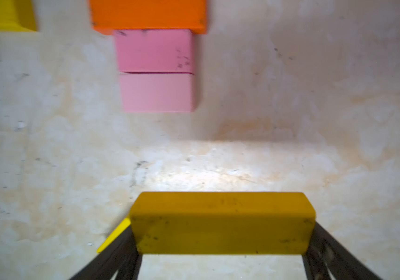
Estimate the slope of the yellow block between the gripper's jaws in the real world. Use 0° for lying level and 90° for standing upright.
2 degrees.
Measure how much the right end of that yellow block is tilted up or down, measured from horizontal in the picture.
Up by 1 degree.
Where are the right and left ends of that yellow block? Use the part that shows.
(317, 222) and (126, 227)
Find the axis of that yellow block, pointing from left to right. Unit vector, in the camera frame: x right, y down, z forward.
[0.99, -0.03, -0.12]
